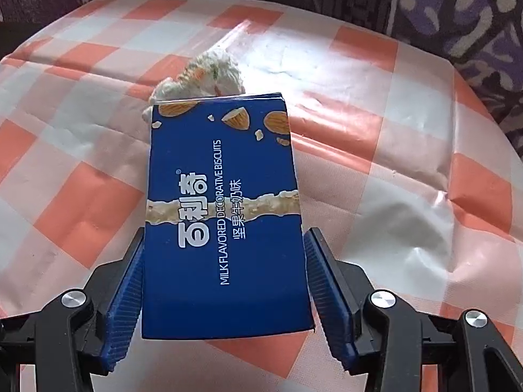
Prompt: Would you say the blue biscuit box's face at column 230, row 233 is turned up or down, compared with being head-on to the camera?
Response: up

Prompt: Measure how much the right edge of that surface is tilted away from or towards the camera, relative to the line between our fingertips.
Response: 1° towards the camera

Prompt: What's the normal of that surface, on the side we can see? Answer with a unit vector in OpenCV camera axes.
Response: (0.07, -0.38, -0.92)

